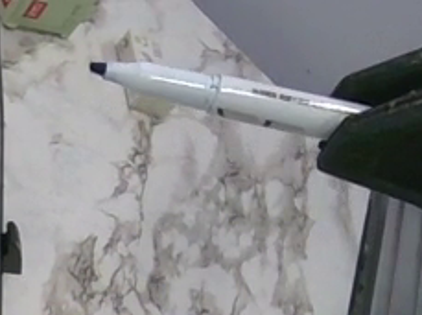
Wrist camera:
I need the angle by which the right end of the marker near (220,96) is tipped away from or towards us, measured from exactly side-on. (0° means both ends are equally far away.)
Away by 12°
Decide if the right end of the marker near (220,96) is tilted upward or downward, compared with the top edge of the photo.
Down
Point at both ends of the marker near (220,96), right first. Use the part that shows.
(359,126) and (90,68)
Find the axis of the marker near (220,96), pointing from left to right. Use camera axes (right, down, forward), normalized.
[0.95, 0.24, 0.21]
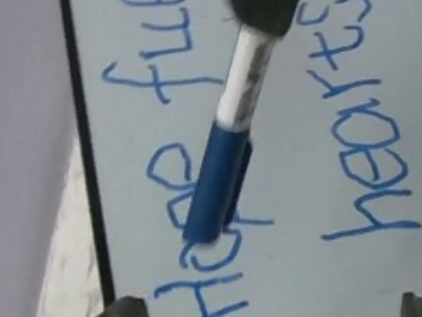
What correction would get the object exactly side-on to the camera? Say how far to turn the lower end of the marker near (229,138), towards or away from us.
Turn it towards us by 34°
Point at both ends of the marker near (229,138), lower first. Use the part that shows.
(202,245) and (257,29)
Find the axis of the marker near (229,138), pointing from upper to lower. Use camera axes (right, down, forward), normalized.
[-0.20, 0.80, 0.57]
